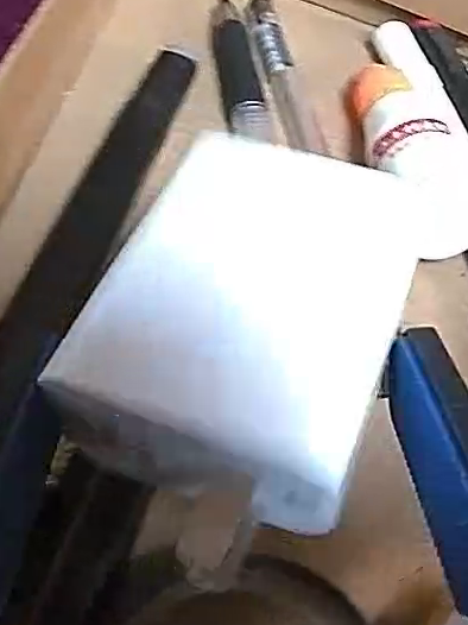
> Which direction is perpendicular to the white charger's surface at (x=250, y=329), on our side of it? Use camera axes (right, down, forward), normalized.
x=0.03, y=-0.46, z=-0.89
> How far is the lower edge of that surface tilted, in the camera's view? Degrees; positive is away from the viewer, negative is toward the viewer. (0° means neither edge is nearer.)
-26
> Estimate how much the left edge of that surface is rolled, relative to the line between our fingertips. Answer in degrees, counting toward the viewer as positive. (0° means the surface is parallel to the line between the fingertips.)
1
